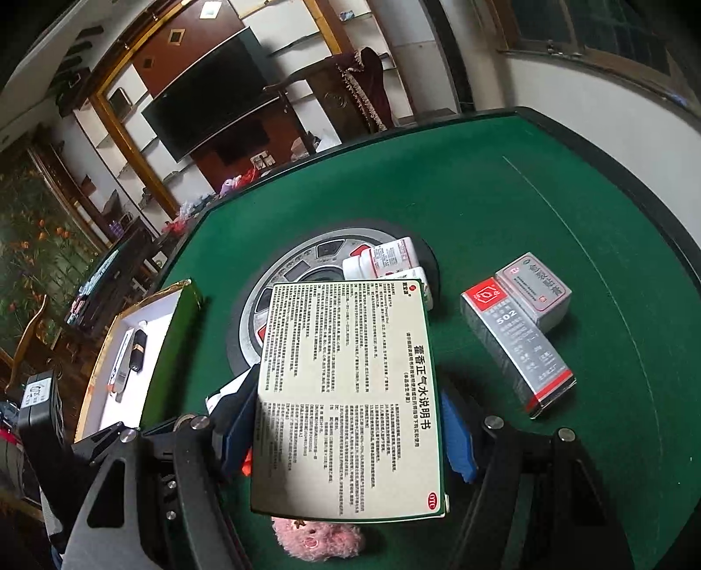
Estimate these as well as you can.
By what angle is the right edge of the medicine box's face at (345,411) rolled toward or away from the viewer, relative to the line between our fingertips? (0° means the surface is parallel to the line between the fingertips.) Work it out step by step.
Normal (right, down, forward): x=-0.06, y=-0.59, z=-0.81
Line between the fingertips: x=1.00, y=0.00, z=0.01
Result: toward the viewer by 4°
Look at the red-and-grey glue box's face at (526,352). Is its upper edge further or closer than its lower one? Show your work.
Normal (right, down, forward): x=-0.40, y=-0.61, z=-0.68
Result: further
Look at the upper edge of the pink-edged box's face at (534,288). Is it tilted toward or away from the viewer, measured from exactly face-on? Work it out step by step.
Normal (right, down, forward): x=-0.49, y=-0.55, z=-0.68
Result: away from the viewer
